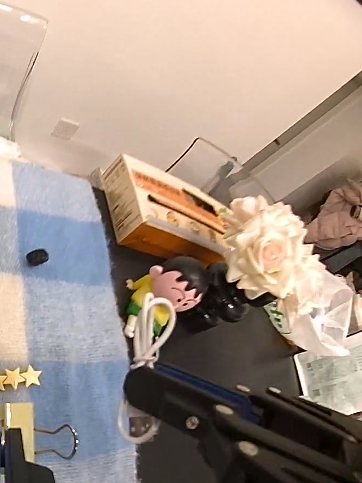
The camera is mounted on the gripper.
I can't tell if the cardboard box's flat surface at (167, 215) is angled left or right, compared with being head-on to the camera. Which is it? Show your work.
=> Normal (right, down, forward): [0.71, -0.48, -0.52]
Result: right
